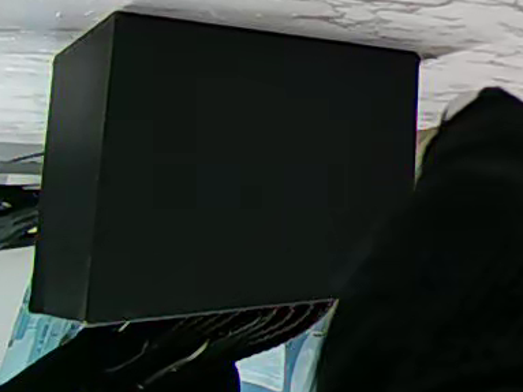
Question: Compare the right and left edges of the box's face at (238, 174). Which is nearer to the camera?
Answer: Left

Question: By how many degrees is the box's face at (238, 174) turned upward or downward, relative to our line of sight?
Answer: Up by 1°

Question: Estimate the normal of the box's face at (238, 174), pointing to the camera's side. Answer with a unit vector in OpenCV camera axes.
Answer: x=0.29, y=0.00, z=-0.96

